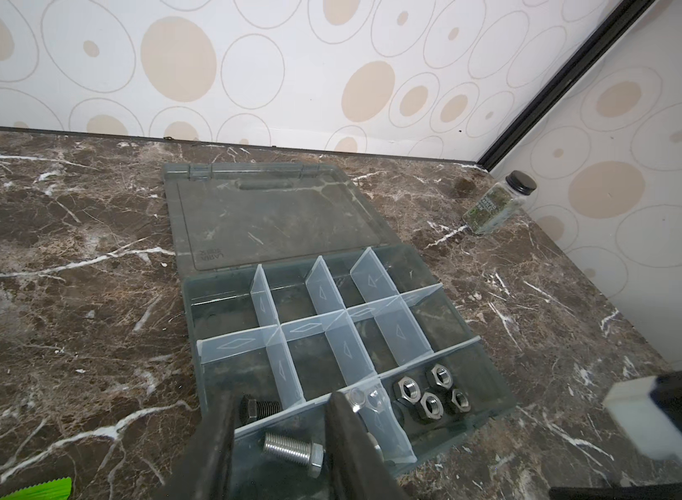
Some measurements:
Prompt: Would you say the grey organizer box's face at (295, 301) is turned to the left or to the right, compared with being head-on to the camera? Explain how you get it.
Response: Normal (right, down, forward): x=0.40, y=-0.60, z=-0.69
Result: Right.

